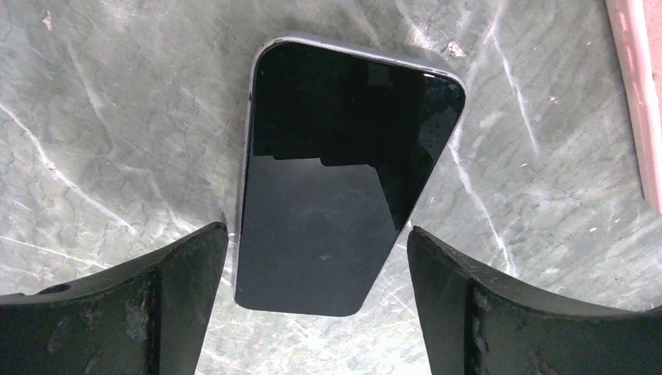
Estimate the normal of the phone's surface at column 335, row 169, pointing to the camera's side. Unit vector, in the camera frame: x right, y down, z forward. [0.06, 0.63, -0.77]
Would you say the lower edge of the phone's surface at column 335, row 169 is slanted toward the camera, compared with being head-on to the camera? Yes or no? no
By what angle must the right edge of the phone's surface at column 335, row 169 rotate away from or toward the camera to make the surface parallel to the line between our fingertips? turn it 4° toward the camera
